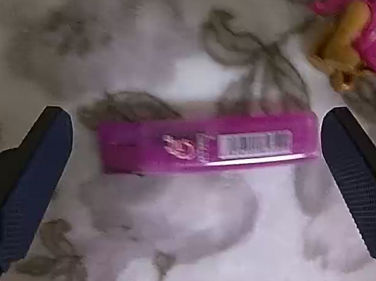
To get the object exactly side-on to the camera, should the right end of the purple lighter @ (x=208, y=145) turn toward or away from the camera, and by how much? Turn it toward the camera by 6°
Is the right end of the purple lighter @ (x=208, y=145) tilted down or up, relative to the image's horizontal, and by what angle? Up by 4°
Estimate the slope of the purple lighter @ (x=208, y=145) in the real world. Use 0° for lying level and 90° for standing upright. 1°
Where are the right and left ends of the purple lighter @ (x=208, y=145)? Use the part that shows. (x=318, y=133) and (x=97, y=149)
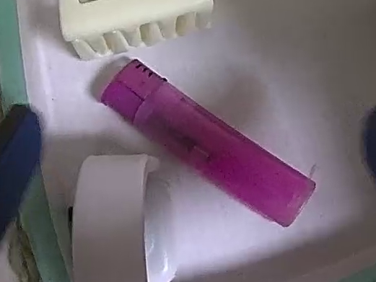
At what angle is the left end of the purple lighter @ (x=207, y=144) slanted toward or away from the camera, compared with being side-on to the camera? Away from the camera by 3°
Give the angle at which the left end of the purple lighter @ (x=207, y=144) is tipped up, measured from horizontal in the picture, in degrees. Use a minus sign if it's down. 35
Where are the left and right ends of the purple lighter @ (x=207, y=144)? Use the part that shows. (x=114, y=75) and (x=302, y=208)
